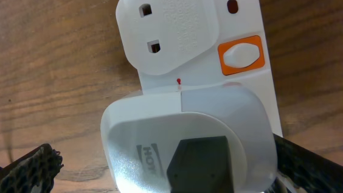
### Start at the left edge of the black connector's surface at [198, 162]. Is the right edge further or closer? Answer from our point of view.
closer

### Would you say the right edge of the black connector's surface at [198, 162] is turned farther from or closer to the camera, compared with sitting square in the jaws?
closer

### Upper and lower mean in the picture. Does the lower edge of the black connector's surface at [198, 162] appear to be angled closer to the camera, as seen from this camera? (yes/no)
yes

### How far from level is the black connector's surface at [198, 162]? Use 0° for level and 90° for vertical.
88 deg

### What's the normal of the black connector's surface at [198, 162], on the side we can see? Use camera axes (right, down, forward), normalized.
[-0.20, -0.97, -0.17]

